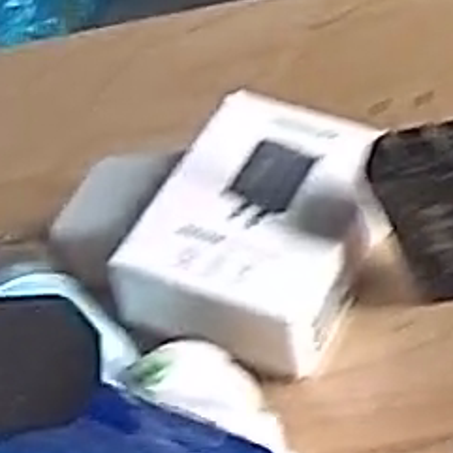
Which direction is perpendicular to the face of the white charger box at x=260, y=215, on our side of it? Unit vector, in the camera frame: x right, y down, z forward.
[-0.13, -0.68, -0.73]
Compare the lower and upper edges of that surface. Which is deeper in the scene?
upper
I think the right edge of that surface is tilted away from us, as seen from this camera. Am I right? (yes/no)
no
